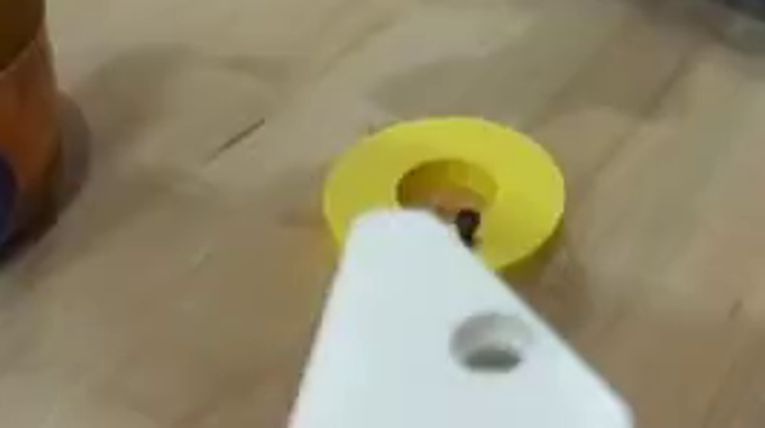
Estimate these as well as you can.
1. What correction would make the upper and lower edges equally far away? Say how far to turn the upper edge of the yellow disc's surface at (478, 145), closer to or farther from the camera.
Turn it 49° closer to the camera.
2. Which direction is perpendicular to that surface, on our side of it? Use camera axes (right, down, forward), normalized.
(-0.05, -0.72, -0.69)
